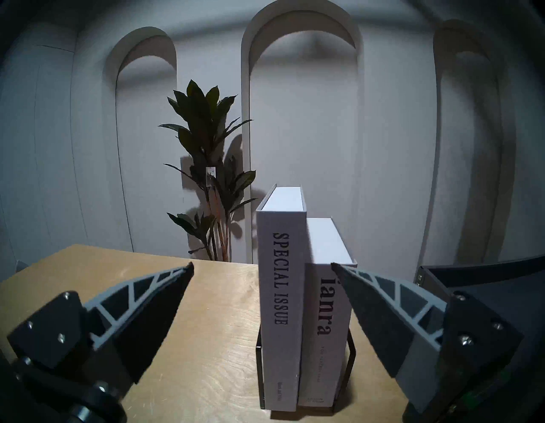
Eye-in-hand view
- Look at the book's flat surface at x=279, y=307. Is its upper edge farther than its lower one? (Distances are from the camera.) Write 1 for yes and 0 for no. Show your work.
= Normal (right, down, forward): (-0.11, 0.26, -0.96)
Result: 0
